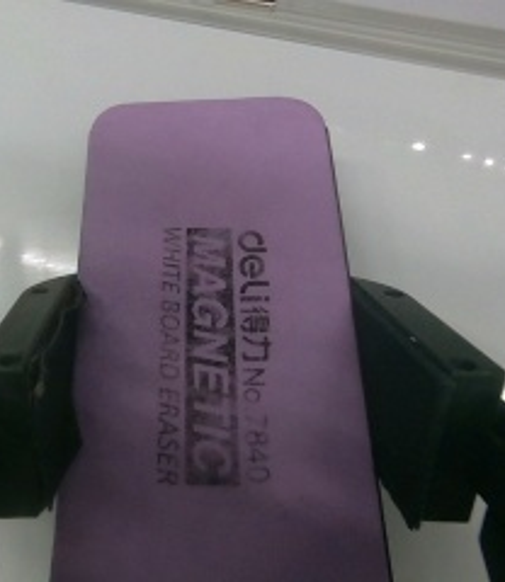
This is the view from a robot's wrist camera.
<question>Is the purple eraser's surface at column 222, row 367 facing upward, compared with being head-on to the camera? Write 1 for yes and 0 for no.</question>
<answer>1</answer>
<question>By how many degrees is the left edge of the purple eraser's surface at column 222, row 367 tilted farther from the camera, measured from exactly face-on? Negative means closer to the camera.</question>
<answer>-2</answer>
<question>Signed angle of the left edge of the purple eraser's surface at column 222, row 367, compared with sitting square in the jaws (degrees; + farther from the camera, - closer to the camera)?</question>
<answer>5</answer>
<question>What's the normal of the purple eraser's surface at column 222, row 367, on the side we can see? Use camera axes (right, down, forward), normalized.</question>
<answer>[0.09, -0.34, -0.94]</answer>
